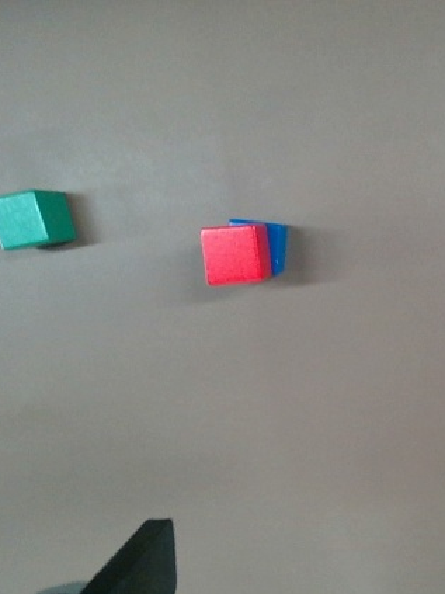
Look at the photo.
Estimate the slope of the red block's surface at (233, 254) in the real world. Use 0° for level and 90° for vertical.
4°.

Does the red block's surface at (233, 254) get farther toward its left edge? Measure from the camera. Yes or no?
Yes.

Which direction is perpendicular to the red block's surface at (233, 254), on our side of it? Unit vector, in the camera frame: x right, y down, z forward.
[-0.33, 0.17, -0.93]

